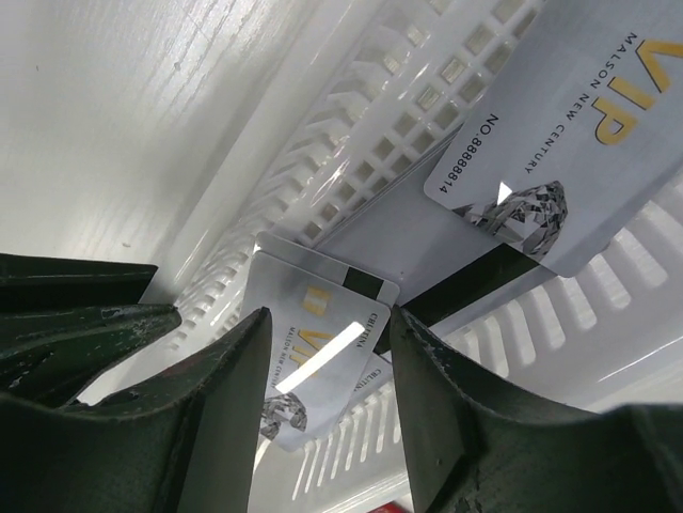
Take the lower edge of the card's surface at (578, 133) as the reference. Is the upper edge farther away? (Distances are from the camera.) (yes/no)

no

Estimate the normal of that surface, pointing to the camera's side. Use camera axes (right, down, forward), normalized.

[-0.23, 0.44, -0.87]

